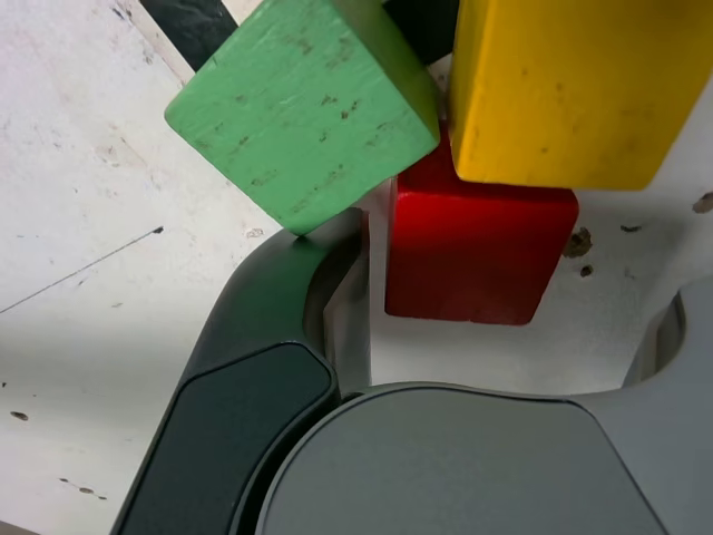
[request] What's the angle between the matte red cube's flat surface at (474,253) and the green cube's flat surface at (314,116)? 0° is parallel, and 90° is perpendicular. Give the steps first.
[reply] Normal (right, down, forward): [-0.05, 0.59, -0.80]
Other normal: [-0.05, 0.69, -0.72]
Result: 8°
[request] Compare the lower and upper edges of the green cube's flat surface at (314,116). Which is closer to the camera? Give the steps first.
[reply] Normal (right, down, forward): [-0.05, 0.69, -0.72]
Result: Upper
